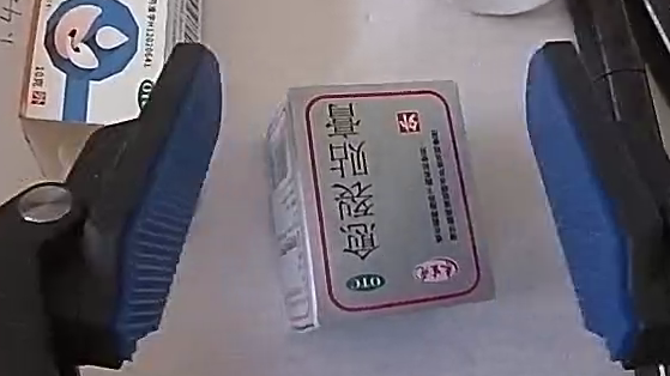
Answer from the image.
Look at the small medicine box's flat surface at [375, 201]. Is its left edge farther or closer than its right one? Closer.
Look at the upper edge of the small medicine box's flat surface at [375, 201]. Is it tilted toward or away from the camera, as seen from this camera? Away.
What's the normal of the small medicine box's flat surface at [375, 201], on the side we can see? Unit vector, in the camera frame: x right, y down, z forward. (0.25, -0.22, -0.94)
